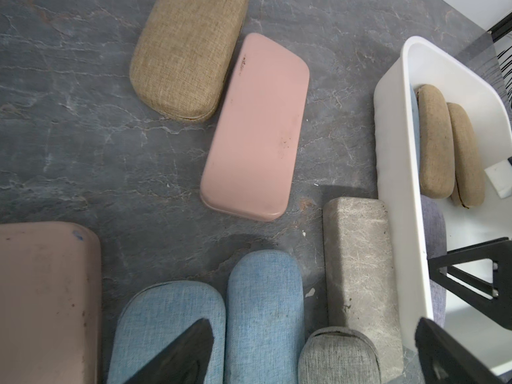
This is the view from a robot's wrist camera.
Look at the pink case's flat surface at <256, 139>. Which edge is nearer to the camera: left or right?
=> Left.
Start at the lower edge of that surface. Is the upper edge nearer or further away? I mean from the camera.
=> Further away.
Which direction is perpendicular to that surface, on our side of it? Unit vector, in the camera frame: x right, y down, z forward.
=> [0.21, -0.24, -0.95]
